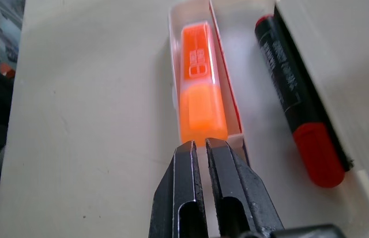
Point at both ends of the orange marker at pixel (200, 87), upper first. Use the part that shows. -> (195, 23) and (204, 145)
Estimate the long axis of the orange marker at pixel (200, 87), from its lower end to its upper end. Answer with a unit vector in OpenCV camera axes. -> x=-0.02, y=-0.83, z=0.56
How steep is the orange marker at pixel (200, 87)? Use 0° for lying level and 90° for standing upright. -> 3°
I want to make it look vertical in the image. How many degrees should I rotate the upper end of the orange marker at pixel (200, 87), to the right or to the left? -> turn it 4° right
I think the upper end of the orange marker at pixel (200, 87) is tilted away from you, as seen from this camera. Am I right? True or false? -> true
